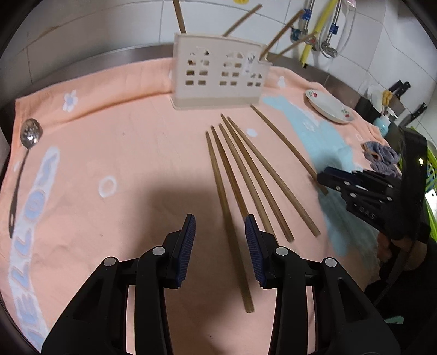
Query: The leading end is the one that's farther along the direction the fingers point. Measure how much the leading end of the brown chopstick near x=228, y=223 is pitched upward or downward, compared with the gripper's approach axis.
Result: 37° up
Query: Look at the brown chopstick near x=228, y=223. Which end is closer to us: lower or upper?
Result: lower
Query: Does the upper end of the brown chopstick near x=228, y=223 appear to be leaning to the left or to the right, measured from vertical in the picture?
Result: left
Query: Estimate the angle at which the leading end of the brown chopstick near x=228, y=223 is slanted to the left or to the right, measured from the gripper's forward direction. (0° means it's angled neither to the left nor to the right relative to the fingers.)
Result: 14° left
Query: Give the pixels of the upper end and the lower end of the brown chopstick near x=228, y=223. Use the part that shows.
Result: x=207, y=131 and x=250, y=312
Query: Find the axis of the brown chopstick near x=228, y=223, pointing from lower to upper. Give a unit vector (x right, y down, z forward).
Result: (-0.19, -0.79, 0.59)
